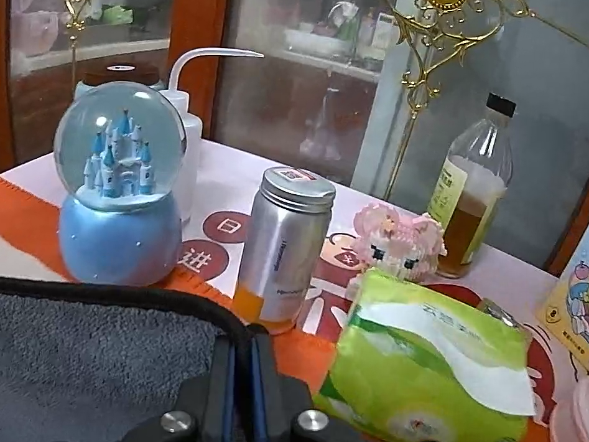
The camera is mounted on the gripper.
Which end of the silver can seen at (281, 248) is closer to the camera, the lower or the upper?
The upper end

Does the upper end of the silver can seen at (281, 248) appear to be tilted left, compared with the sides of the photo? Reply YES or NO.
NO

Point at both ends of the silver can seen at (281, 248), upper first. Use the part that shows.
(301, 169) and (260, 327)

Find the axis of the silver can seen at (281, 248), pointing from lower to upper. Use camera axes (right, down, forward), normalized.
(0.24, -0.91, -0.34)

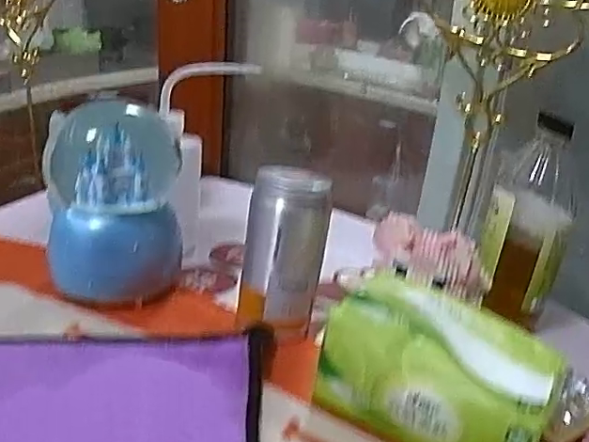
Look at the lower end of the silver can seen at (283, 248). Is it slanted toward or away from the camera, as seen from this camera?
Away from the camera

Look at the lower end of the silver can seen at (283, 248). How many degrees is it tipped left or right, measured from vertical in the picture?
Left by 8 deg

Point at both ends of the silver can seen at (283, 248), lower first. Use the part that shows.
(270, 329) and (294, 168)

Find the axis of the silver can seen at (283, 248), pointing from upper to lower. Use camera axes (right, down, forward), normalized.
(-0.16, 0.97, 0.18)

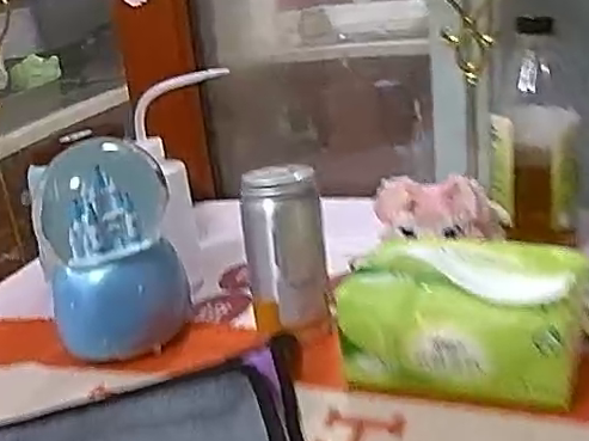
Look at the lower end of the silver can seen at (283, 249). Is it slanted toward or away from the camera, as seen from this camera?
Away from the camera

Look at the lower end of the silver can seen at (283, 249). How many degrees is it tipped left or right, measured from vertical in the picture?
Right by 9 deg

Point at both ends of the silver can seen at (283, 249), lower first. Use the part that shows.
(296, 331) and (271, 166)

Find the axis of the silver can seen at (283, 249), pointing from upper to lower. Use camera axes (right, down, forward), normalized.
(0.15, 0.97, 0.17)

